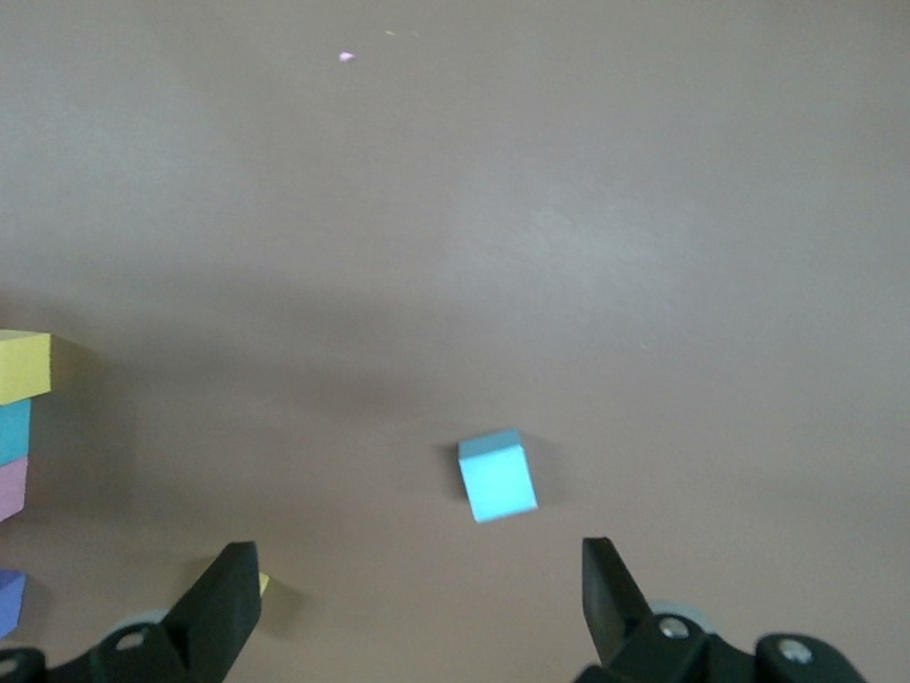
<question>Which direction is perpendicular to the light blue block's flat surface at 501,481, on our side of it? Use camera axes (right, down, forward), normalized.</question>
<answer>[-0.02, 0.12, -0.99]</answer>
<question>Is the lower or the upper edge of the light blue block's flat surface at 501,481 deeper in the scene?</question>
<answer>Lower</answer>
